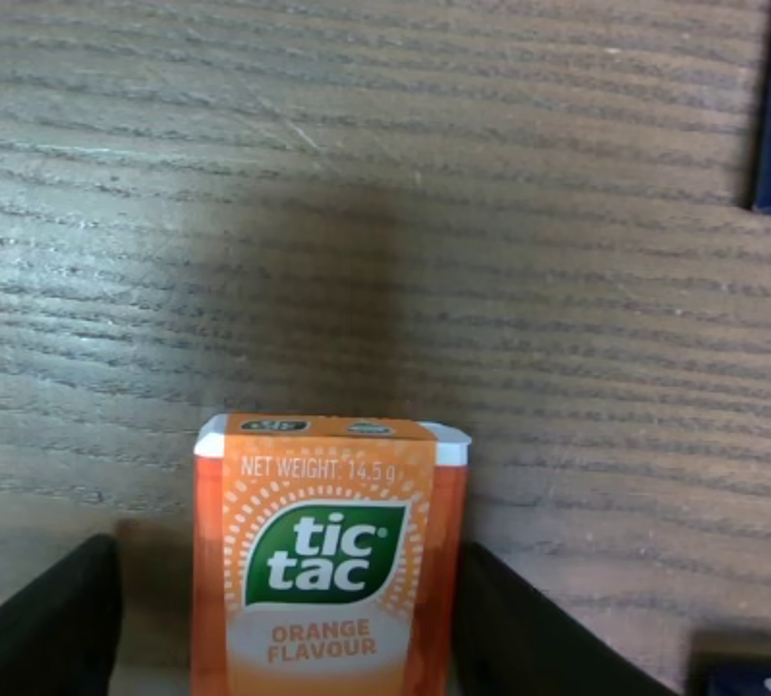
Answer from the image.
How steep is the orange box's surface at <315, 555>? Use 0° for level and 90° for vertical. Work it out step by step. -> Normal (right, down, forward): [0.24, 0.11, -0.96]
Up: [0.24, 0.08, -0.97]
Result: 1°
